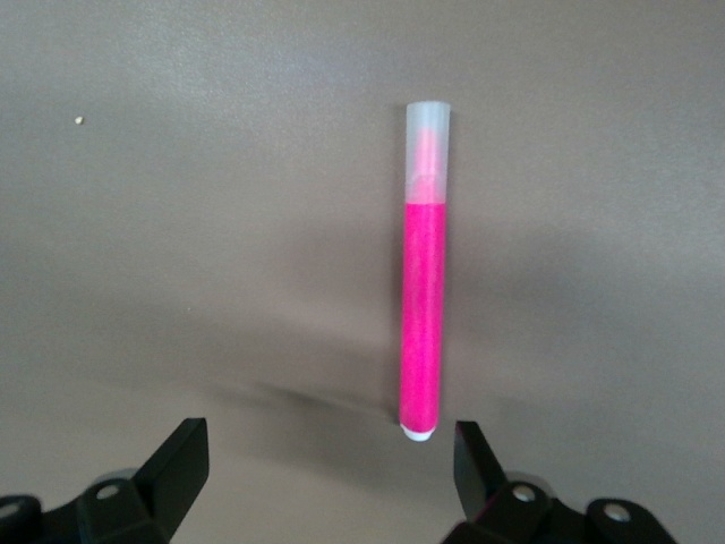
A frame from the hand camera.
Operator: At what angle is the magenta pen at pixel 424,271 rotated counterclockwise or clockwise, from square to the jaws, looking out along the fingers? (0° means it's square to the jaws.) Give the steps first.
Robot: Ends: lower 419,440; upper 428,101
Axis, upper to lower (right, down, forward): [0.00, 0.98, 0.19]
Fingers: [0.00, -0.11, 0.99]
Result: Clockwise by 1 degree
